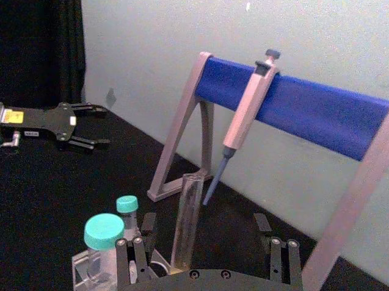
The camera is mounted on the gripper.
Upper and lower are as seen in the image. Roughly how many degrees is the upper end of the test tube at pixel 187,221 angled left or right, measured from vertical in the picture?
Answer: right by 10 deg
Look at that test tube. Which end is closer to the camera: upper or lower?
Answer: upper
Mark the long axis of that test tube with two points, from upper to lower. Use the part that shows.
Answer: 195,174 and 178,274
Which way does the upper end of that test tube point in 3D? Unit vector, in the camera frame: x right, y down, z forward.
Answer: x=0.16, y=-0.98, z=-0.15
